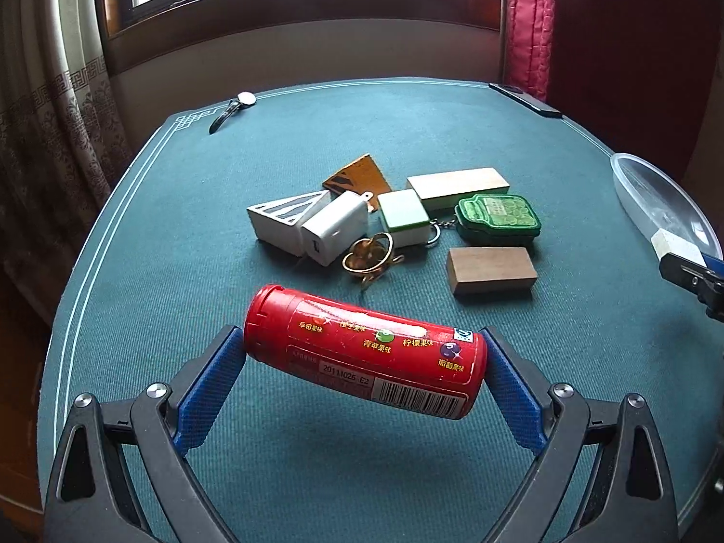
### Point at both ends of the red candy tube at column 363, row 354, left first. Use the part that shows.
column 246, row 315 and column 482, row 380

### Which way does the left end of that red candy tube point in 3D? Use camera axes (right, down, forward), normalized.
(-0.95, -0.23, 0.20)

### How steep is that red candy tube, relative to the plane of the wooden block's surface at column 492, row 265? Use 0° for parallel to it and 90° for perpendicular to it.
2°.

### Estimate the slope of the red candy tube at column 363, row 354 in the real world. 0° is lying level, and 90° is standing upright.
1°.

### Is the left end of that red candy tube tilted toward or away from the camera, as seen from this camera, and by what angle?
9° away from the camera.

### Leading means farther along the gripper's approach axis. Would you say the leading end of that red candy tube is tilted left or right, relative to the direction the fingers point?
Left.

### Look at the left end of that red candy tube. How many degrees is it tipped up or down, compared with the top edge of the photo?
15° up.

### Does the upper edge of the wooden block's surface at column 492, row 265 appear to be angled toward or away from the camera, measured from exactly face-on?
Away from the camera.

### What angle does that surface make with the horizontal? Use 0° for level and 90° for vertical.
2°.

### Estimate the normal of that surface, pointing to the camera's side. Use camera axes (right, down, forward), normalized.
(0.01, -0.59, -0.80)

